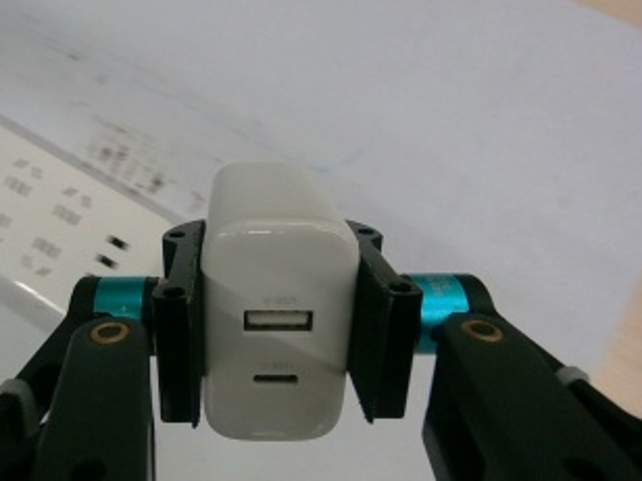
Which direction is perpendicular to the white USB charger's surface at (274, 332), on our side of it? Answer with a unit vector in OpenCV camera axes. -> (0.22, 0.33, -0.92)
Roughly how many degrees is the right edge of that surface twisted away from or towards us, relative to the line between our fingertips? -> Away from us by 1°.
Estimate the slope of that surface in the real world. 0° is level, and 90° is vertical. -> 28°.
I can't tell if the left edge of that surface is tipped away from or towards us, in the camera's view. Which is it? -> Towards us.
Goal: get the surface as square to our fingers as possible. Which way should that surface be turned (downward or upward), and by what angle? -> 0°.
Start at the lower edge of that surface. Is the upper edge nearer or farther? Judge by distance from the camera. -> Nearer.
